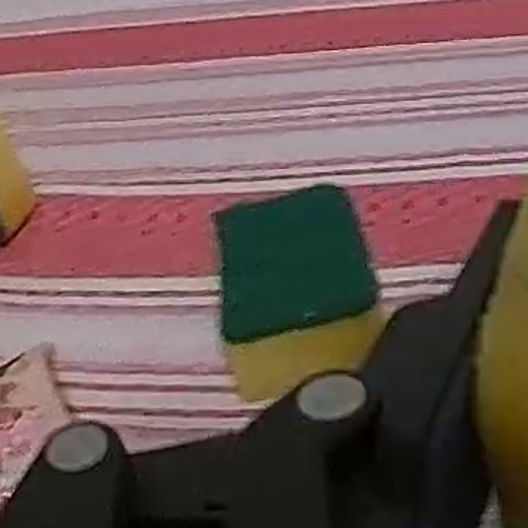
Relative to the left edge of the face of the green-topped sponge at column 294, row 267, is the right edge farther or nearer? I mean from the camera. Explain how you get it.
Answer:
Normal (right, down, forward): (-0.24, -0.73, -0.64)
Result: nearer
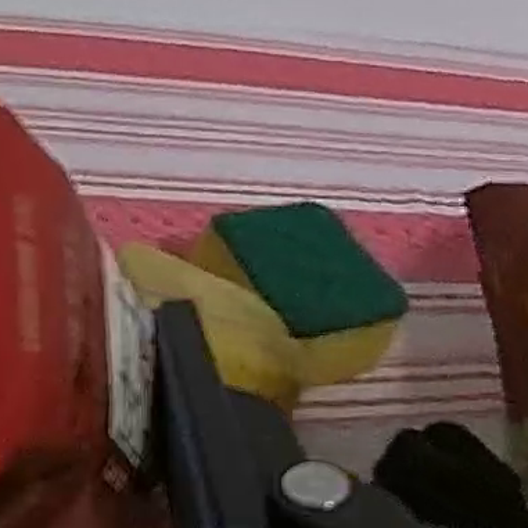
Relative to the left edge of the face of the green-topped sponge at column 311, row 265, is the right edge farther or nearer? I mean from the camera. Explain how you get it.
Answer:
Normal (right, down, forward): (0.26, -0.75, -0.61)
Result: farther
